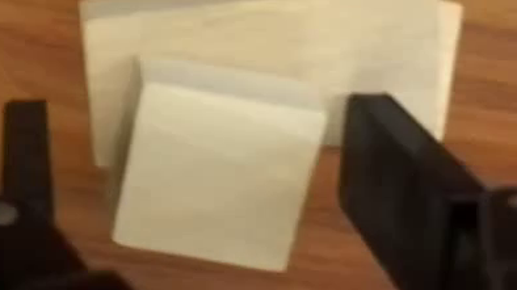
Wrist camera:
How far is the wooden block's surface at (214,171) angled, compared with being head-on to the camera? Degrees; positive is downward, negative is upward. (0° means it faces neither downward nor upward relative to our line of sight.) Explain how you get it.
Normal (right, down, forward): (0.12, 0.37, -0.92)
Result: 23

